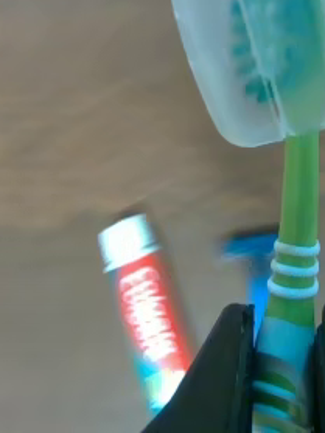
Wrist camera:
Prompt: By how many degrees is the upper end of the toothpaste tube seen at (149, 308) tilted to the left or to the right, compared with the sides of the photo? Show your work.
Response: Ends: upper (124, 217); lower (175, 405)
Result: 15° to the left.

